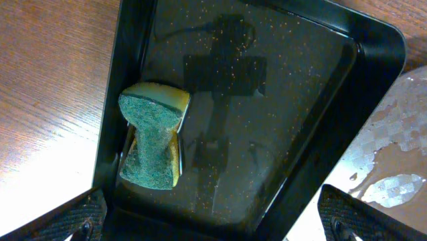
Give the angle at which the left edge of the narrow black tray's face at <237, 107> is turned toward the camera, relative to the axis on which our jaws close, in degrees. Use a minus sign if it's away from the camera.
-3
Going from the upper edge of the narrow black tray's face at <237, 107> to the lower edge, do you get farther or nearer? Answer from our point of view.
Farther
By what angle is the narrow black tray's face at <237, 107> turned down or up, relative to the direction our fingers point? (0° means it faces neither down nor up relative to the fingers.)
4 degrees up
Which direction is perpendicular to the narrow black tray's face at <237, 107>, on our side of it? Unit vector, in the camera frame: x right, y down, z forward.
x=-0.06, y=0.37, z=-0.93
